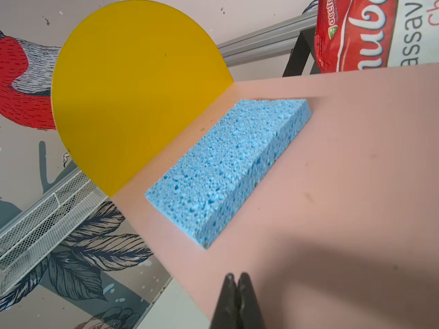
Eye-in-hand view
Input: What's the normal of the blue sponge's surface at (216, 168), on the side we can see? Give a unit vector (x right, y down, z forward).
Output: [-0.47, -0.69, -0.56]
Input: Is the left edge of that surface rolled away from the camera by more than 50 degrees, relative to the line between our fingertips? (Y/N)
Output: N
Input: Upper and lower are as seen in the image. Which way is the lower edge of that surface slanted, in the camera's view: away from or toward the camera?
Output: toward
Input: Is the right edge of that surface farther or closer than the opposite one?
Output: closer
